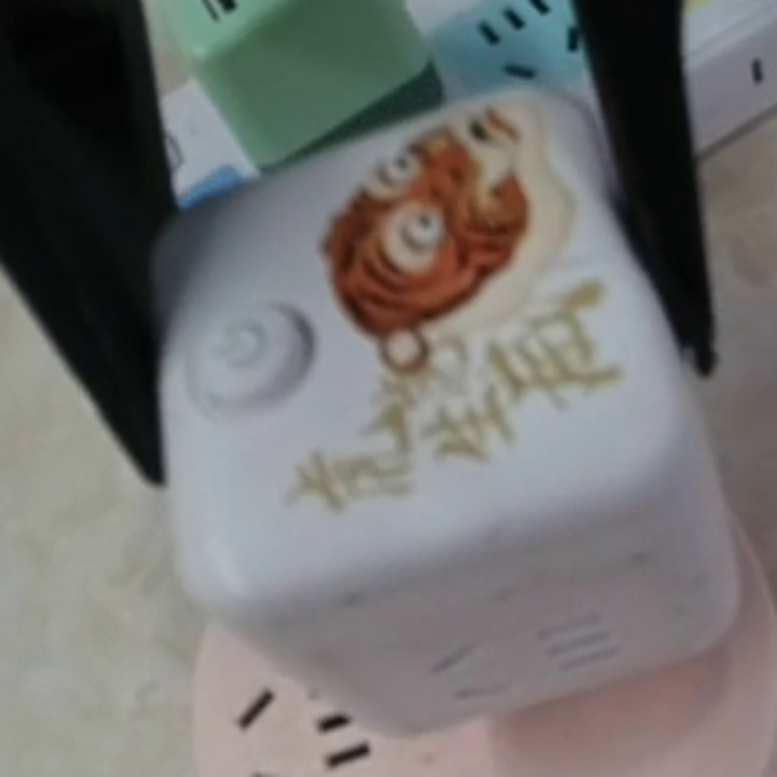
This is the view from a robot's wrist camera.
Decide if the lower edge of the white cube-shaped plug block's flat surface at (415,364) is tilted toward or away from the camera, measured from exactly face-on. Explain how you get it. Normal (right, down, forward): (-0.31, -0.46, -0.84)
Result: toward
